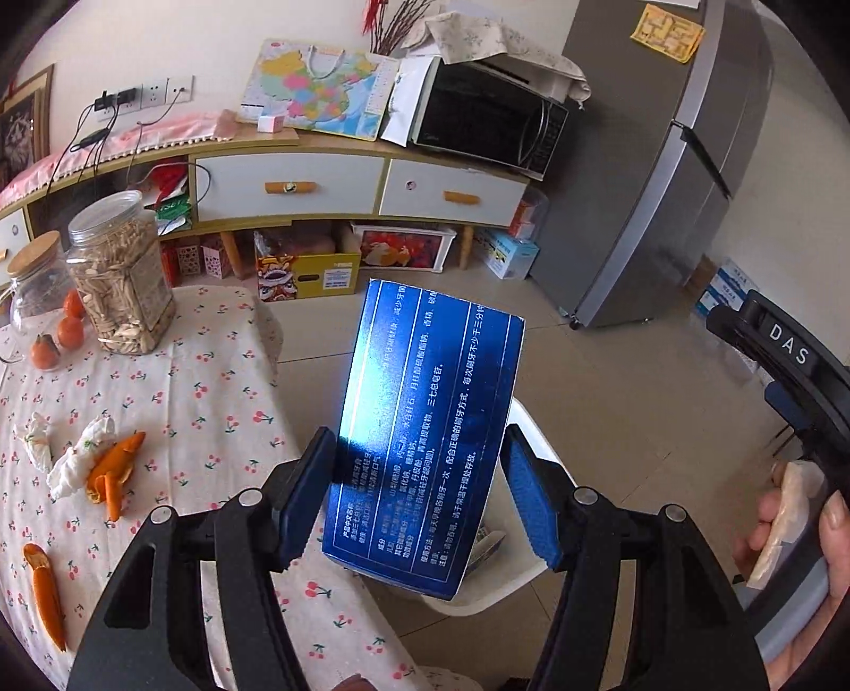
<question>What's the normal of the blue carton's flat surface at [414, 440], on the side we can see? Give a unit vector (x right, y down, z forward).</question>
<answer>(-0.09, -0.13, -0.99)</answer>
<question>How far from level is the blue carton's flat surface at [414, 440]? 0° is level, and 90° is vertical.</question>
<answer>43°</answer>
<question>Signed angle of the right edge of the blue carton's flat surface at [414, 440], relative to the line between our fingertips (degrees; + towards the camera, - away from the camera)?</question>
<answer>7</answer>
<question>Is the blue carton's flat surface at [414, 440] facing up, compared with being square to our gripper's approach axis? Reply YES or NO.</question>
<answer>YES</answer>
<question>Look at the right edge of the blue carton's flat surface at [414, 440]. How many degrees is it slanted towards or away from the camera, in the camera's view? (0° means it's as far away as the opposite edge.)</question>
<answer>7° towards</answer>
